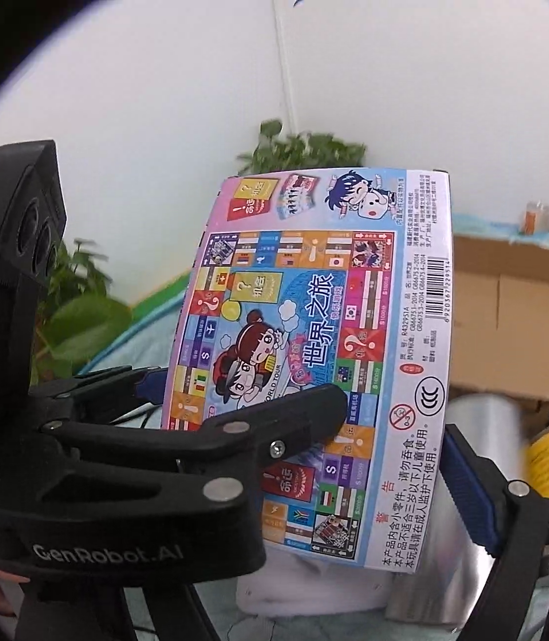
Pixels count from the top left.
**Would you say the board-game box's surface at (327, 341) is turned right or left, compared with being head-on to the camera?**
left

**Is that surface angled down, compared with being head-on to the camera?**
no

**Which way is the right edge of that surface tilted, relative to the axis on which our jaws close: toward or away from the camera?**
toward

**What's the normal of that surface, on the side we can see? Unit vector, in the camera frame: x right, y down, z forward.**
(-0.39, -0.25, -0.88)

